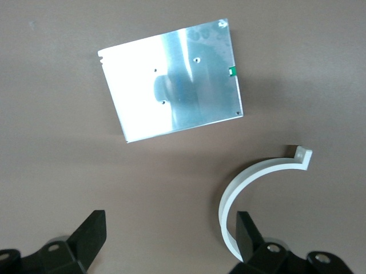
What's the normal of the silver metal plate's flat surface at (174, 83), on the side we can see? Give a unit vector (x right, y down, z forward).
x=0.00, y=0.27, z=-0.96
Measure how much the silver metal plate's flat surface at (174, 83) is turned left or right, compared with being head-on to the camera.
left by 2°
